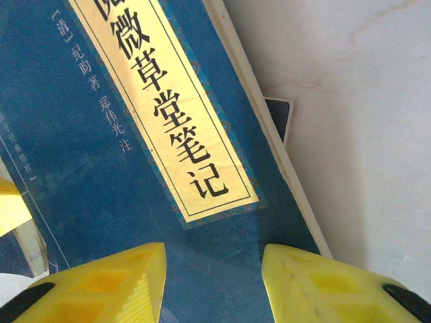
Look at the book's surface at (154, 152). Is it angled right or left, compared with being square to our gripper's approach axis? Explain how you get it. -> Normal (right, down, forward): x=-0.40, y=0.28, z=-0.87
Fingers: x=0.01, y=-0.45, z=0.89
Result: Left.
